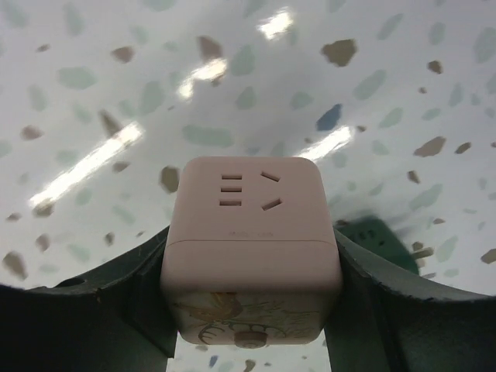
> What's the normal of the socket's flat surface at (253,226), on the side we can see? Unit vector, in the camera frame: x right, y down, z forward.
[0.06, -0.69, -0.72]
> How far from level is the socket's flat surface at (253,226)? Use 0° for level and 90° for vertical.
67 degrees
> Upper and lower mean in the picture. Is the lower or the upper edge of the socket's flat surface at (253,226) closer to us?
lower
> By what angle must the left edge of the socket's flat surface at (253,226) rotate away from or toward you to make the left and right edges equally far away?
turn it away from me by 5 degrees
